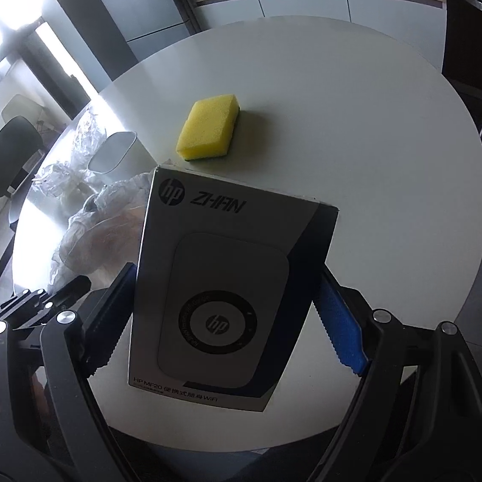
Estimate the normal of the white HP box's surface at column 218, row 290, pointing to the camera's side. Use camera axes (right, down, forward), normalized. (0.05, 0.21, -0.98)
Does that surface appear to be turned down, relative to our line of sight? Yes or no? Yes.
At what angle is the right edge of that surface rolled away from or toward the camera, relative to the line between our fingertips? 0 degrees.
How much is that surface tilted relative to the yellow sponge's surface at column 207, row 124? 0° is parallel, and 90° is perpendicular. 40 degrees.
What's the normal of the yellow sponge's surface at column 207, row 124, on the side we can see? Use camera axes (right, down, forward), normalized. (-0.24, -0.40, -0.88)
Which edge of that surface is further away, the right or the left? Left.
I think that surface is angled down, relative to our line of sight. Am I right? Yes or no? No.
